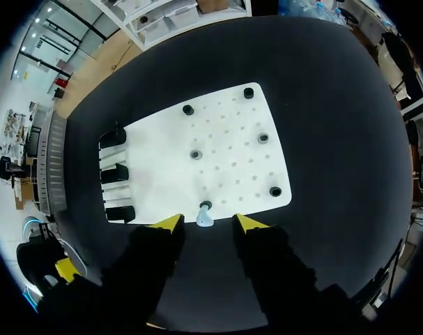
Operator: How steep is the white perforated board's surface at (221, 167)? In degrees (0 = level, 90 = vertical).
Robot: 0 deg
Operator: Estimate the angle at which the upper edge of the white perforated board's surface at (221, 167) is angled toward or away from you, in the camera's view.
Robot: Away by 3 deg
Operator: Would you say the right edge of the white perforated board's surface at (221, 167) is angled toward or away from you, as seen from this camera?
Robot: Toward
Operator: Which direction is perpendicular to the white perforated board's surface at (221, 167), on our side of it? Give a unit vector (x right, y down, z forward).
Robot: x=-0.22, y=-0.05, z=-0.97
